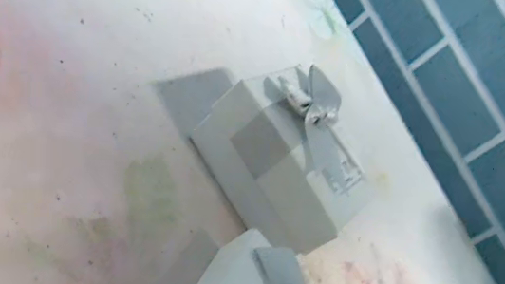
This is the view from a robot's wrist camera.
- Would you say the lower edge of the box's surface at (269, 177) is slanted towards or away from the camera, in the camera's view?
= away
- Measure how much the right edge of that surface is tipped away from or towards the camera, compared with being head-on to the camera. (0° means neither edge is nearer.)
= towards by 21°
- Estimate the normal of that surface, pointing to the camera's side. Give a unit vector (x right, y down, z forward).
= [-0.38, 0.16, -0.91]
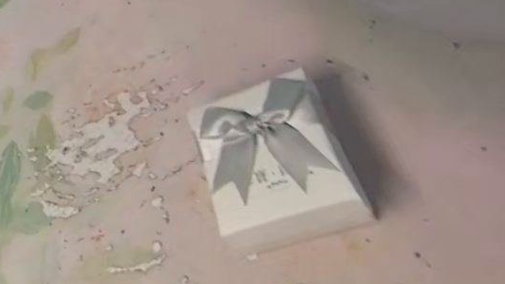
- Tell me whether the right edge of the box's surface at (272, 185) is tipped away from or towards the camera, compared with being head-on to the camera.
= towards
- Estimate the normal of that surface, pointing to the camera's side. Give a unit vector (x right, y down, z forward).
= [-0.31, -0.25, -0.92]
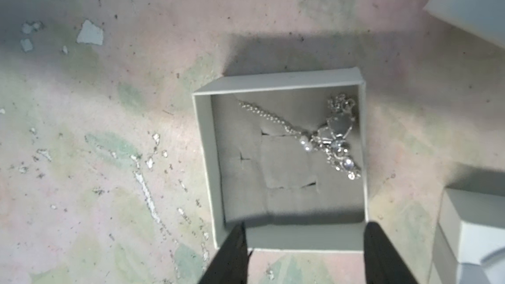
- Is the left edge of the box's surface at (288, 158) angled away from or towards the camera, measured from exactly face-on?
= away
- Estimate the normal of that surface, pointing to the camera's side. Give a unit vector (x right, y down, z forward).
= [-0.27, 0.41, -0.87]
